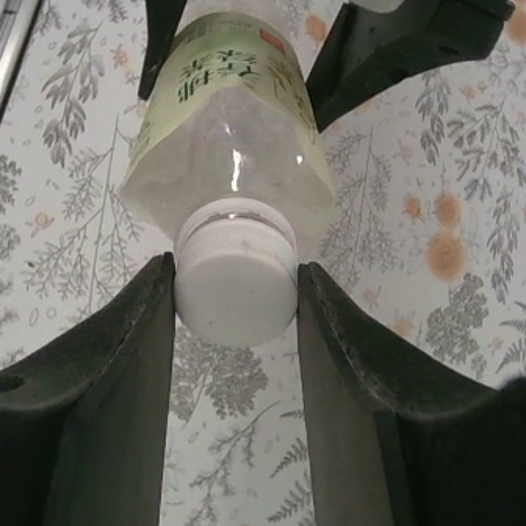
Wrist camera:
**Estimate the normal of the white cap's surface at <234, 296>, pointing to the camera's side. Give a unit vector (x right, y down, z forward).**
[-0.05, 0.53, -0.85]

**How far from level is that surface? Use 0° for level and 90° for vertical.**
44°

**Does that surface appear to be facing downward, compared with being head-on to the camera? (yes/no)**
yes

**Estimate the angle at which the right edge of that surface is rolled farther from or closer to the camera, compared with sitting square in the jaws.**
4° closer

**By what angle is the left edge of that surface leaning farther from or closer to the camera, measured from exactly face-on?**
6° farther

